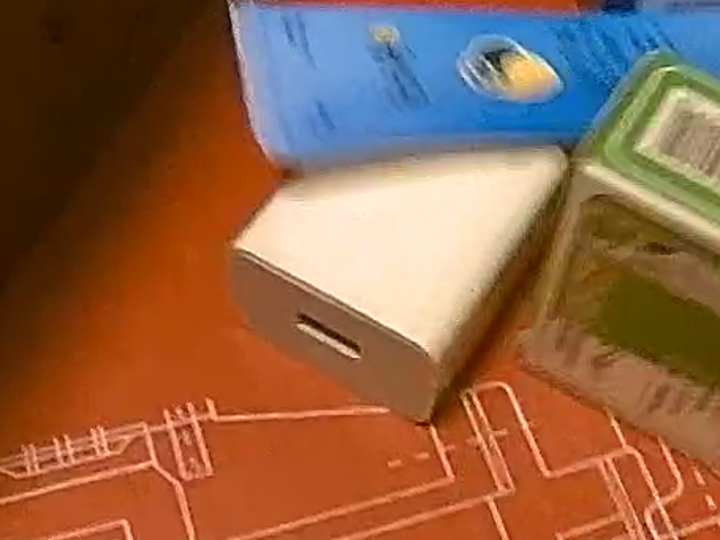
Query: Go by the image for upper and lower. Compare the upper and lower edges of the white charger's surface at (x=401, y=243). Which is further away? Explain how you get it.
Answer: Normal (right, down, forward): (0.04, -0.51, -0.86)
Result: the upper edge
